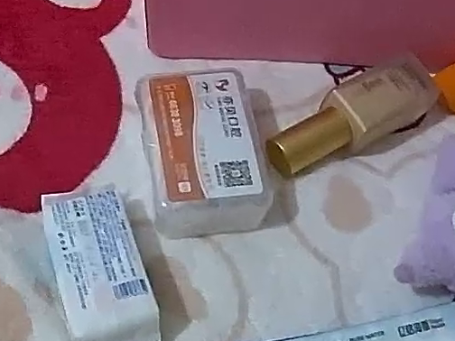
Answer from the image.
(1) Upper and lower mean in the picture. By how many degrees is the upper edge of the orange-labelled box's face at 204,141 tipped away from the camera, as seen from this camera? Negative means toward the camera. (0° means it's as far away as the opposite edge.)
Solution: 29
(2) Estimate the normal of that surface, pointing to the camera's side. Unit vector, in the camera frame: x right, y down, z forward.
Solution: (0.08, -0.44, -0.89)
